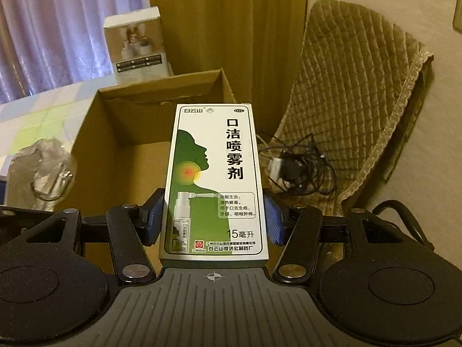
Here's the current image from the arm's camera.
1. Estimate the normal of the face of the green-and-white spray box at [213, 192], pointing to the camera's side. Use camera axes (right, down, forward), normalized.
x=0.04, y=-0.53, z=-0.85
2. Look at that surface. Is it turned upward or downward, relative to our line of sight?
Up
